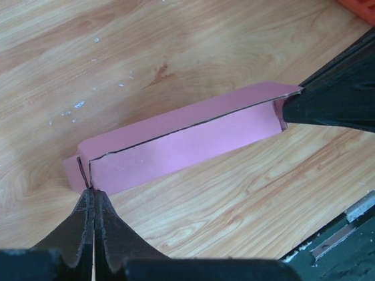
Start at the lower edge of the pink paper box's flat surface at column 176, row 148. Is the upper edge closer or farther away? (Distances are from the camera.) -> Closer.
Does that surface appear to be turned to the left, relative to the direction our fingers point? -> No.
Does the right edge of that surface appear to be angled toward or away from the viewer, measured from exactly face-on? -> Away.
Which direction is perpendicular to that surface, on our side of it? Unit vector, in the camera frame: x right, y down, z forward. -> [0.48, 0.12, -0.87]
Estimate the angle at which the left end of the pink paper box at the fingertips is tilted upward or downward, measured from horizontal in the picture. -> Down by 20°.
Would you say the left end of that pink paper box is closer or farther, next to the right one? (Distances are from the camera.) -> Closer.
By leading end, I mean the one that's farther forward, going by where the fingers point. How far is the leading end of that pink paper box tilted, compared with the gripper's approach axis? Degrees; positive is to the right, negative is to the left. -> 69
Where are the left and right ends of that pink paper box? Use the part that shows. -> column 68, row 179 and column 304, row 94
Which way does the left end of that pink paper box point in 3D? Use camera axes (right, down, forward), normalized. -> [-0.84, 0.31, -0.44]
